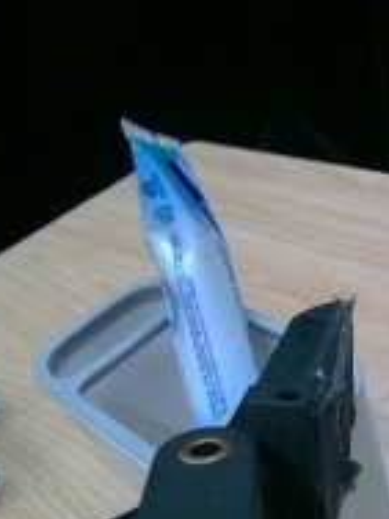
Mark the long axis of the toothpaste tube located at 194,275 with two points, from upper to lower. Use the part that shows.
148,119 and 236,420
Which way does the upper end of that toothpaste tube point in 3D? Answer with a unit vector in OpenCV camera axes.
x=-0.25, y=-0.97, z=0.02
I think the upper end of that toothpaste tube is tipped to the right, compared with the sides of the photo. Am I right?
No.
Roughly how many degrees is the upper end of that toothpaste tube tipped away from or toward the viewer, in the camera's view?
0 degrees.
